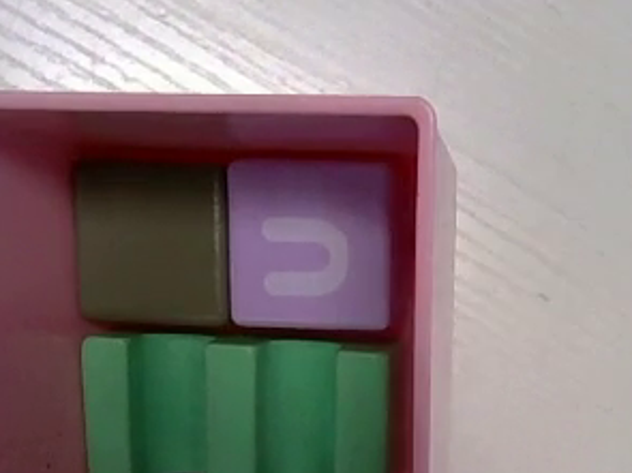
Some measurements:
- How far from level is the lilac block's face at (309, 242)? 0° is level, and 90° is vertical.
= 20 degrees
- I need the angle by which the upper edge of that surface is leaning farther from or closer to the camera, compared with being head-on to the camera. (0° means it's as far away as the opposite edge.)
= Closer by 4 degrees
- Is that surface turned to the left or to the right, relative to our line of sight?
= Left
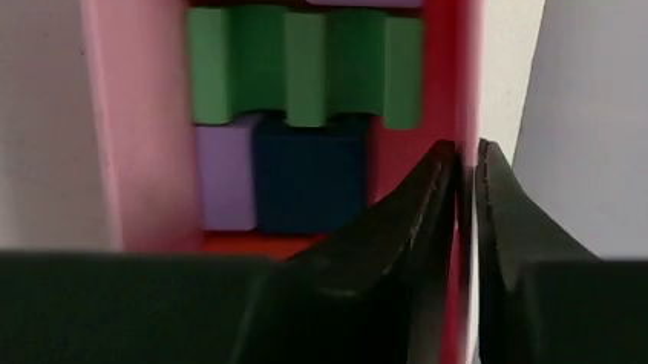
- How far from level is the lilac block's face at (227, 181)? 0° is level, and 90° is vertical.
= 61 degrees
